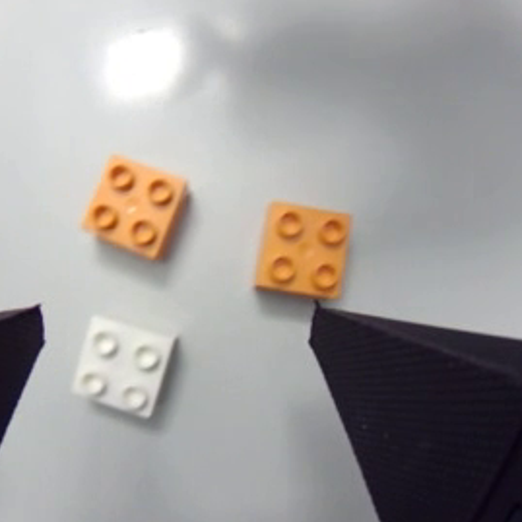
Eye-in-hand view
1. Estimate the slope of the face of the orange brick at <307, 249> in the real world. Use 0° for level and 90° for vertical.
1 deg
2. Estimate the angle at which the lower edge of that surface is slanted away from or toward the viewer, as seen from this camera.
5 deg toward the viewer
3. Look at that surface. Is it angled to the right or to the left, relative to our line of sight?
to the right
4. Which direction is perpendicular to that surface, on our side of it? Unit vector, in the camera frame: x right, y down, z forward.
x=0.10, y=-0.06, z=-0.99
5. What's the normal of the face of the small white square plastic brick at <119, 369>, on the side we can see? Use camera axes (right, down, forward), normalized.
x=0.09, y=-0.07, z=-0.99
